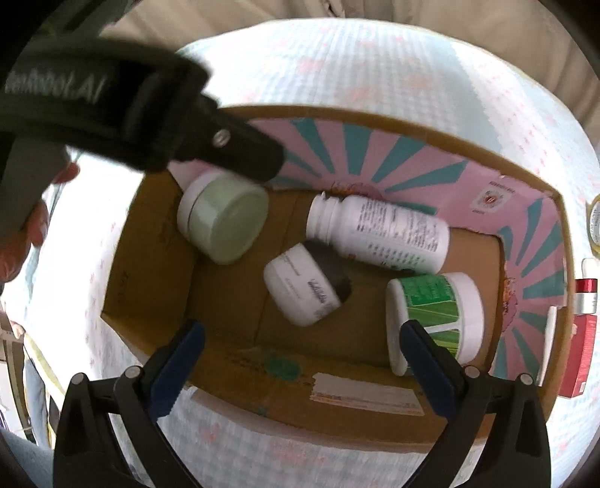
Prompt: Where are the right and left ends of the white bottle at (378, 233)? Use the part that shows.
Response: (447, 249) and (307, 218)

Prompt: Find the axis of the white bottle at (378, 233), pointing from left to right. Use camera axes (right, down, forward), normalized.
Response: x=0.92, y=0.21, z=-0.33

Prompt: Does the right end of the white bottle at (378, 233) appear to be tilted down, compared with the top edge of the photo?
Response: yes

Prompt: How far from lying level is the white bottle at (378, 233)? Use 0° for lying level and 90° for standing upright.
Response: 5°

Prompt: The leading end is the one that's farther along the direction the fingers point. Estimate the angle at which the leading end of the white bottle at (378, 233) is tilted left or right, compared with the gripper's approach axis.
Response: 68° left

